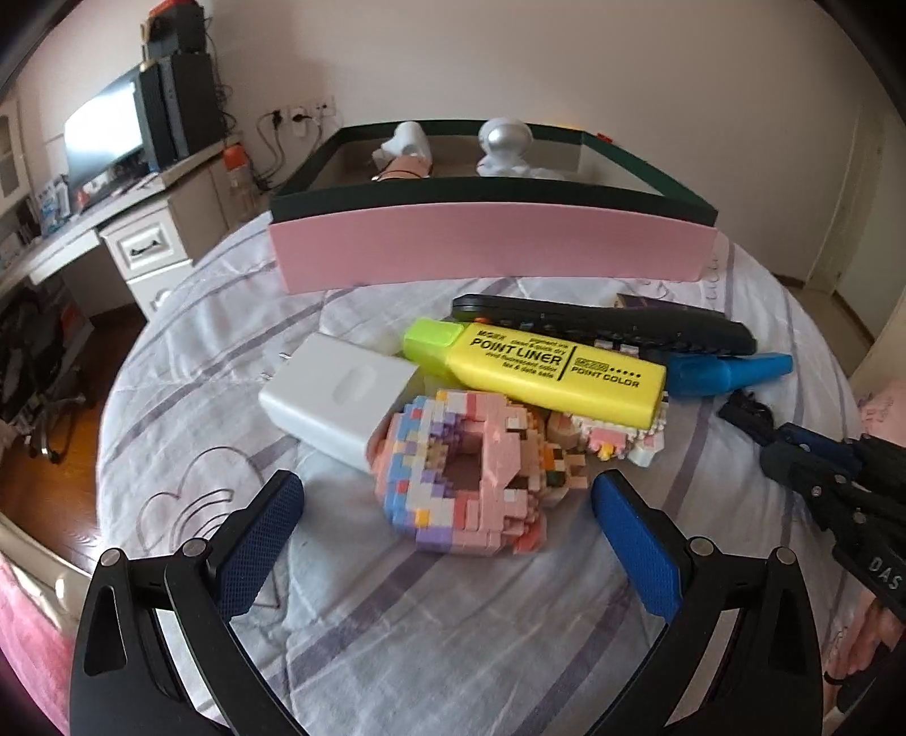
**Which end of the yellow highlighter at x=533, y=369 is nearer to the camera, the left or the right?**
The right end

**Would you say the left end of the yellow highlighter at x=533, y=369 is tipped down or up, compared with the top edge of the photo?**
Up

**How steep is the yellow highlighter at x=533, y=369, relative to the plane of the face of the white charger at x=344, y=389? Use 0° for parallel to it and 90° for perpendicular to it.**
18 degrees

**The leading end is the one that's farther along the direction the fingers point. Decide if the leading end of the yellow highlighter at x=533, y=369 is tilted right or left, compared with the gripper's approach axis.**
Left

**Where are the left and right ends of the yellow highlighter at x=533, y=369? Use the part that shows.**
x=403, y=338 and x=660, y=402

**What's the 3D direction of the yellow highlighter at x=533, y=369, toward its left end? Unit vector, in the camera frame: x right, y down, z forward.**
(-0.77, -0.21, 0.60)

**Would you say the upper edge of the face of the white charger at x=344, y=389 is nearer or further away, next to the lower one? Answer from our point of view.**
Further away

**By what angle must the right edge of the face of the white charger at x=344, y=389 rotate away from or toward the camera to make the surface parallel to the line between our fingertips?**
Turn it 3 degrees away from the camera

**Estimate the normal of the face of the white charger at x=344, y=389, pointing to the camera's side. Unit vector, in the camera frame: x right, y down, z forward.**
(-0.01, -0.66, -0.75)

